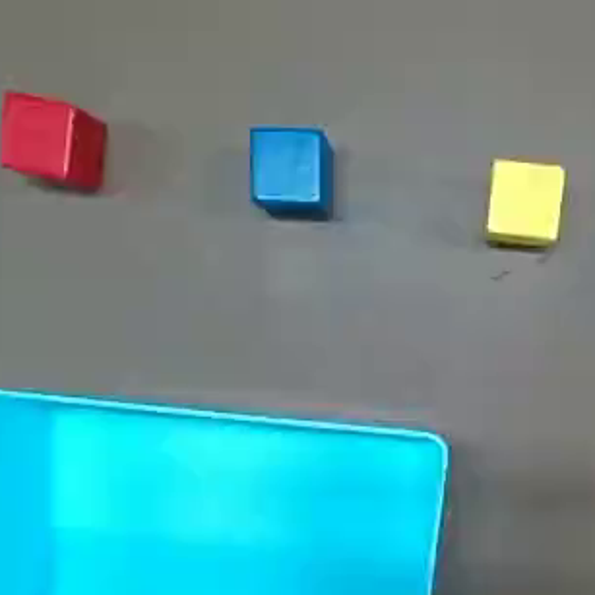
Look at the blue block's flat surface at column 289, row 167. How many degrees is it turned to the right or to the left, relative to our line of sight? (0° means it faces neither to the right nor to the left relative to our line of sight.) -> 13 deg to the left
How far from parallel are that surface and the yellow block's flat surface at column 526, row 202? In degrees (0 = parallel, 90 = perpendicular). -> 2 deg
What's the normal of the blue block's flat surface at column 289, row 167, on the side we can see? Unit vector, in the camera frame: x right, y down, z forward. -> x=-0.22, y=-0.04, z=-0.97
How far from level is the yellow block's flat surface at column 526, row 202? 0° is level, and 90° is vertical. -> 1 deg
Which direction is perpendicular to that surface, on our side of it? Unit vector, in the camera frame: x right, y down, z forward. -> x=-0.19, y=-0.04, z=-0.98
